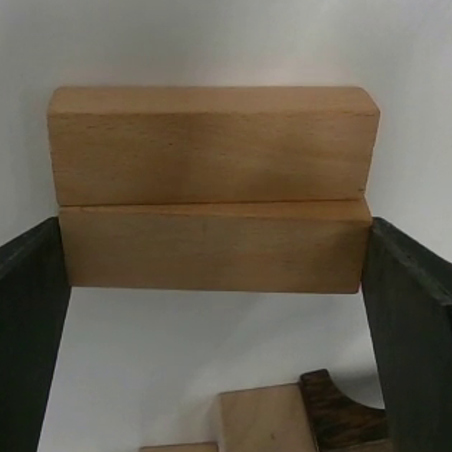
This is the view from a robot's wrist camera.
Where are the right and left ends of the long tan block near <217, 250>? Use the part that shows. <372, 245> and <59, 255>
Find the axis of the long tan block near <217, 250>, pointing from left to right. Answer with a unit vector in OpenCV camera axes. [1.00, -0.03, 0.00]
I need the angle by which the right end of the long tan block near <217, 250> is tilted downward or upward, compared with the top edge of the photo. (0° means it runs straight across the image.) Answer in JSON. {"direction": "up", "degrees": 2}
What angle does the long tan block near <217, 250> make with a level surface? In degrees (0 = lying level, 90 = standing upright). 5°
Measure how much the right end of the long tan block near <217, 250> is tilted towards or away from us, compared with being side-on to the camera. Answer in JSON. {"direction": "towards", "degrees": 1}
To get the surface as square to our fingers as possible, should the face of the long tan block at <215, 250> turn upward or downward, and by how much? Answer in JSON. {"turn": "down", "degrees": 19}
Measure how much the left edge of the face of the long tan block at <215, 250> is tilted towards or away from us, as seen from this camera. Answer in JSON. {"direction": "none", "degrees": 0}
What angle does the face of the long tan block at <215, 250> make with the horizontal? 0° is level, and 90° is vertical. 5°
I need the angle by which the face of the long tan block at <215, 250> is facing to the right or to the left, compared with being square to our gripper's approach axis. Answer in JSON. {"direction": "right", "degrees": 2}
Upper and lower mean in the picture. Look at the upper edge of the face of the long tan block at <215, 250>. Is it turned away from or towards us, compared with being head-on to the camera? towards
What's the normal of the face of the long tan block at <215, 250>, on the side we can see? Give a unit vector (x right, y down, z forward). [0.01, 0.60, -0.80]
